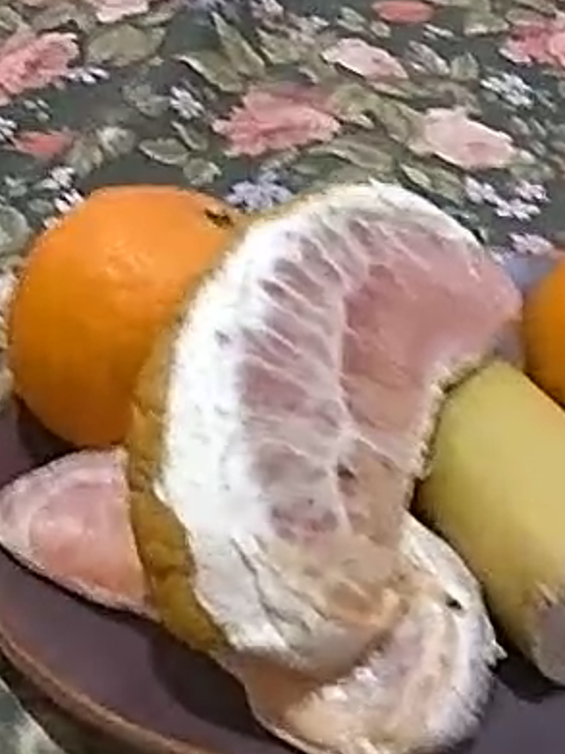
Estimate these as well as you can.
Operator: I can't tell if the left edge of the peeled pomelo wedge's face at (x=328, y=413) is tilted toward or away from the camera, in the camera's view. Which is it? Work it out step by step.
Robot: Normal (right, down, forward): x=0.53, y=-0.46, z=-0.71
Result: Toward the camera
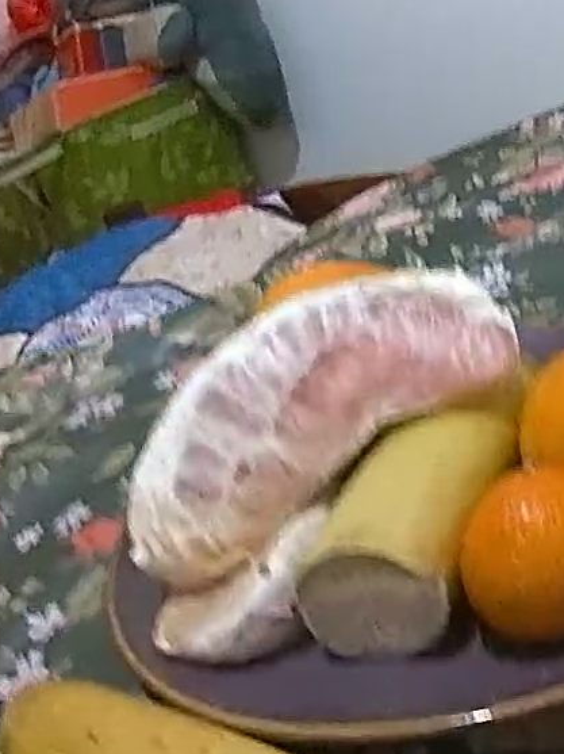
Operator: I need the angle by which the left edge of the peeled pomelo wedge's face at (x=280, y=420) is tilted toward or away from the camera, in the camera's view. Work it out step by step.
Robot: Normal (right, down, forward): x=-0.08, y=-0.41, z=-0.91
Result: 5 degrees away from the camera
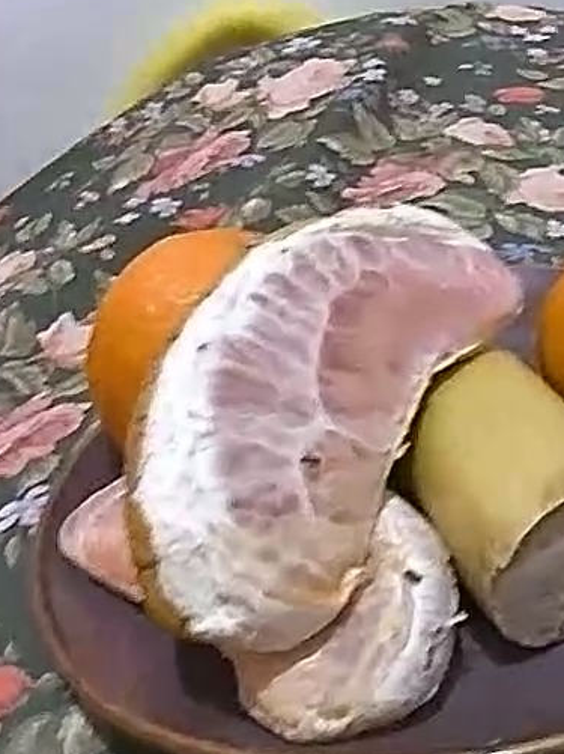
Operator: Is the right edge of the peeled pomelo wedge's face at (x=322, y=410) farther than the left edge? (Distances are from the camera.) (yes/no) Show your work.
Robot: Normal (right, down, forward): x=0.35, y=-0.53, z=-0.77
Result: Yes
